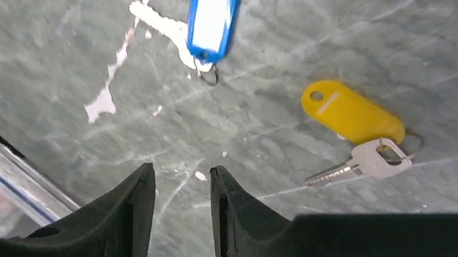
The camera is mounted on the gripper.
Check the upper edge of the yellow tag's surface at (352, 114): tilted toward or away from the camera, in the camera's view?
toward the camera
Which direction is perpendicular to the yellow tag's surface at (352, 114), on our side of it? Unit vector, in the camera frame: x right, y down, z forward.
[-0.30, 0.52, -0.80]
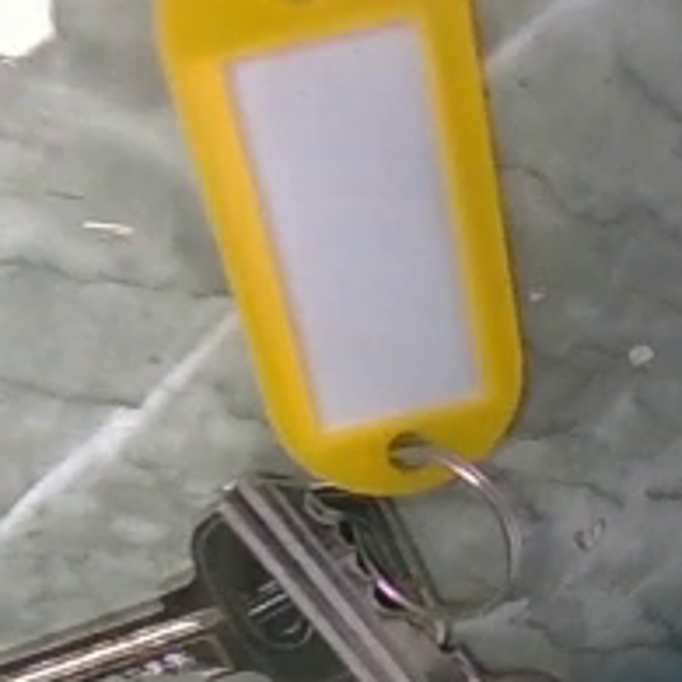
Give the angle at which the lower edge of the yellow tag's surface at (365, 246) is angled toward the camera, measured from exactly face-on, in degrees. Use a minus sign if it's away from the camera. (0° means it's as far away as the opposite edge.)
-21
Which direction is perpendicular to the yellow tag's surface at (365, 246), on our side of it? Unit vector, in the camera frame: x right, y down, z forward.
[0.04, 0.42, -0.91]
